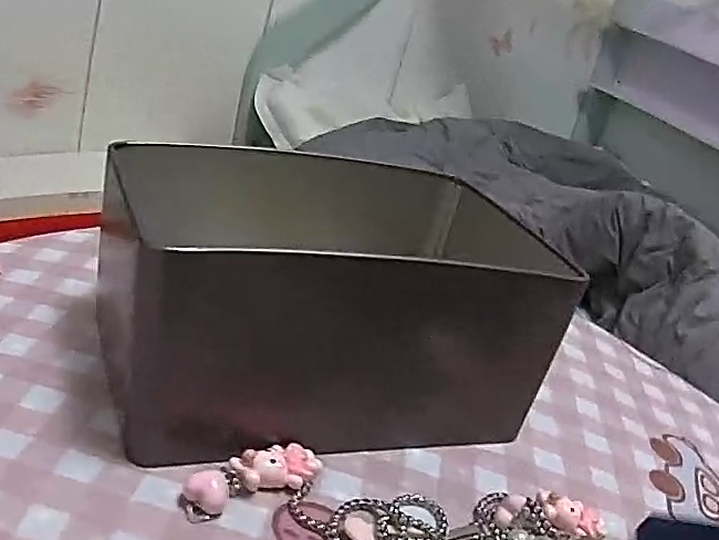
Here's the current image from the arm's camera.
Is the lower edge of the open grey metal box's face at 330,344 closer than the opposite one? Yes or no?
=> no
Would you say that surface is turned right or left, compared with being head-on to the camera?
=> right
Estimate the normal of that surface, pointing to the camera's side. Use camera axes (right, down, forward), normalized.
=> [0.39, 0.46, -0.80]
